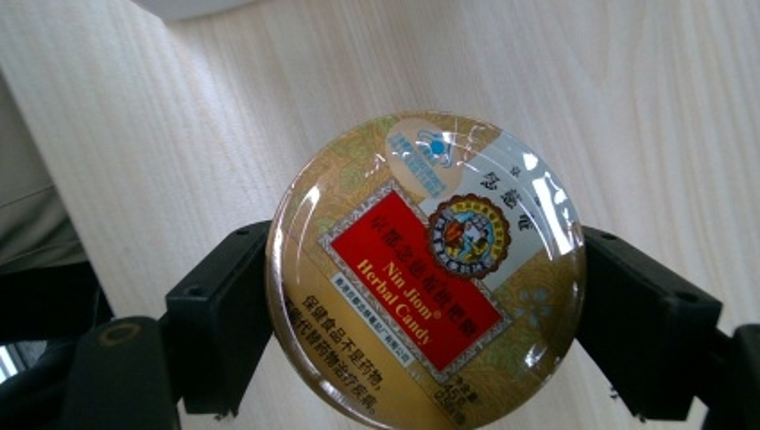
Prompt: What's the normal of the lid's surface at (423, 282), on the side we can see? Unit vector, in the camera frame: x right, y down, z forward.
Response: (0.01, 0.03, -1.00)

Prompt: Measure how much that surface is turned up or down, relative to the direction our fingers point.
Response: up by 15 deg

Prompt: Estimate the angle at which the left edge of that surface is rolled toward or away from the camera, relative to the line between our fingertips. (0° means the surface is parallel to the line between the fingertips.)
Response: 0 deg

